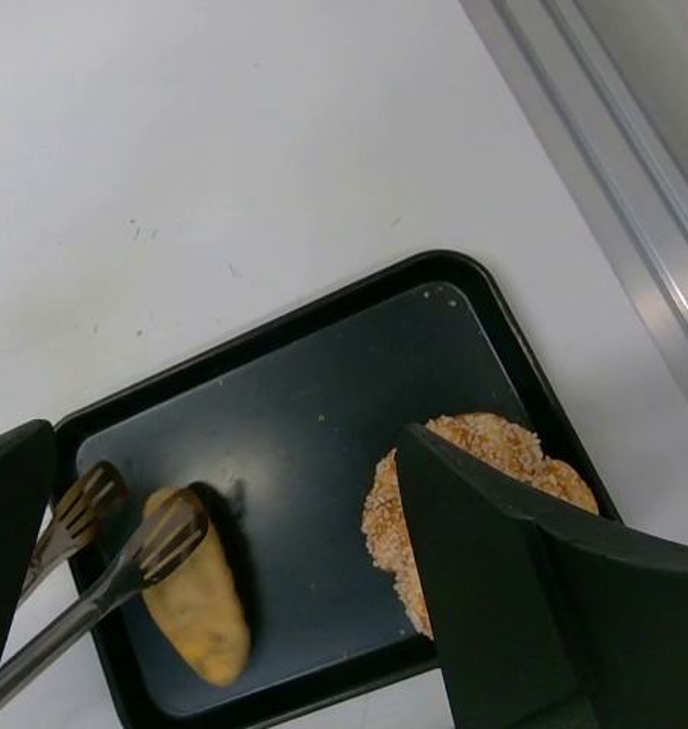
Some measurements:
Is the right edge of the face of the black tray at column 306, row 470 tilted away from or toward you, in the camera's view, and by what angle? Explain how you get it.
Normal (right, down, forward): x=-0.05, y=-0.13, z=-0.99
Result: 7 deg toward me
